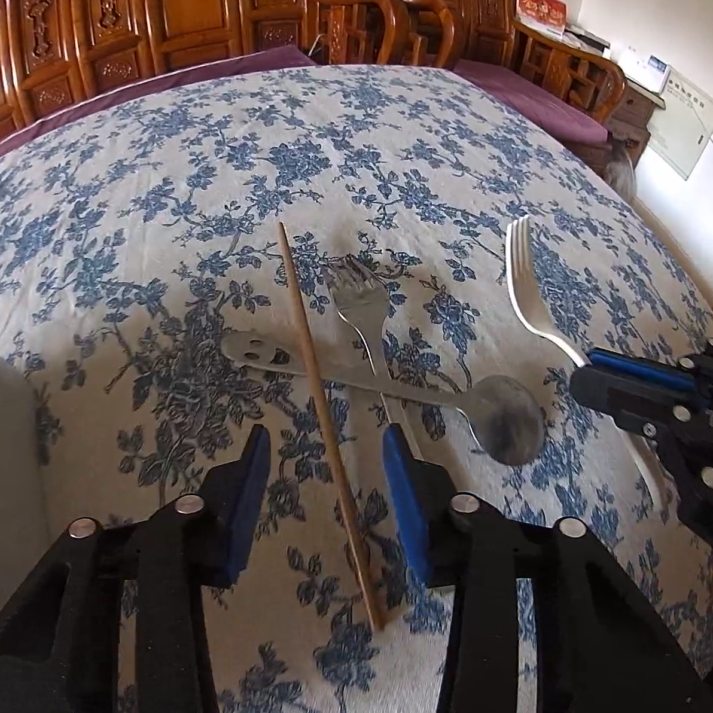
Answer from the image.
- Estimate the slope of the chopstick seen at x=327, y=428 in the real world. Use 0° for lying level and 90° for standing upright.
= 1 degree
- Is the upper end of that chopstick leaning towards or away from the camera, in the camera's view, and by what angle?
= 24 degrees away from the camera
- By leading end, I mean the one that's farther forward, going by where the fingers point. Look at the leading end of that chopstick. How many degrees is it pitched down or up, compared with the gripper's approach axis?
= 44 degrees up
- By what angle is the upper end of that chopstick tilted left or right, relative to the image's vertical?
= 14 degrees left
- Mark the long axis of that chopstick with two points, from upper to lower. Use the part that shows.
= x=279, y=222 and x=379, y=630
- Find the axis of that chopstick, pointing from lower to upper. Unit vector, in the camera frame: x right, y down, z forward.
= [-0.26, -0.86, 0.45]
